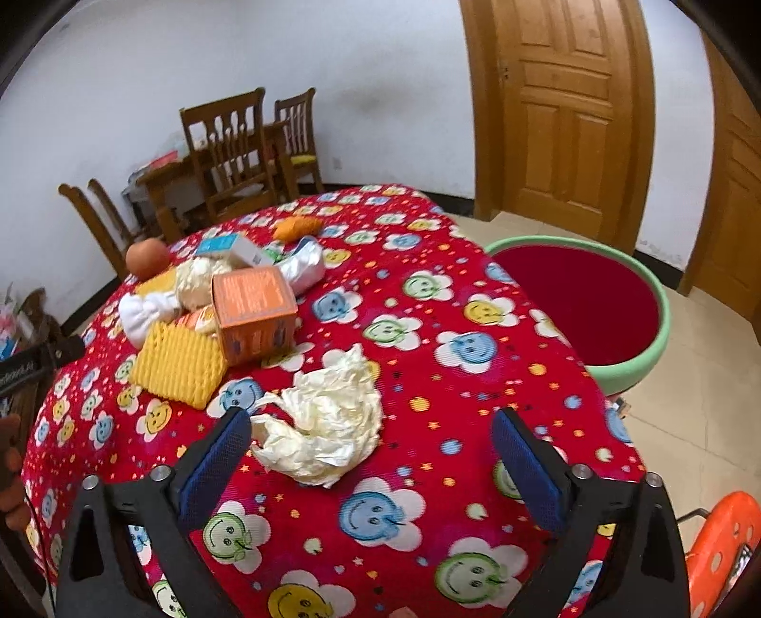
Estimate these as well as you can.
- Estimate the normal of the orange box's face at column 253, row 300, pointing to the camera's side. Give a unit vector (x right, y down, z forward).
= x=0.30, y=-0.63, z=-0.71
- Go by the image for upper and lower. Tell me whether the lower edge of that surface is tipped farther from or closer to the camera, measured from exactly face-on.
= Closer to the camera
